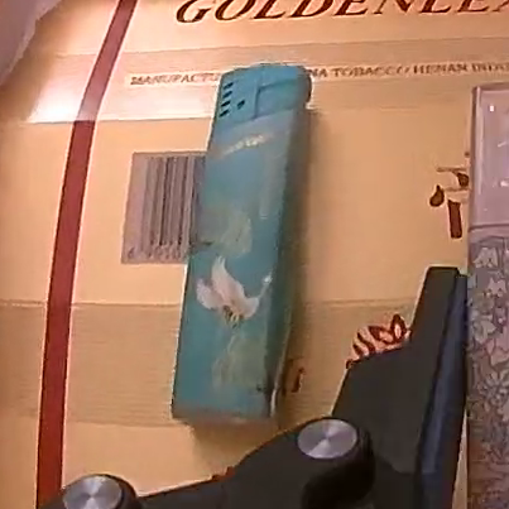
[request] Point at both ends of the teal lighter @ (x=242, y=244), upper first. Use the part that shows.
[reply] (x=268, y=59) and (x=227, y=431)
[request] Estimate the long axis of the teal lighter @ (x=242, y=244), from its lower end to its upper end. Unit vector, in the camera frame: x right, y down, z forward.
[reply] (0.11, -0.92, 0.37)
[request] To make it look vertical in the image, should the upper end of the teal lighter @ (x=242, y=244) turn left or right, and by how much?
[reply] turn it left by 6°
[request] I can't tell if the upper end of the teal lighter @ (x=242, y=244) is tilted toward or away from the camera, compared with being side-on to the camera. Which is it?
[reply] away from the camera
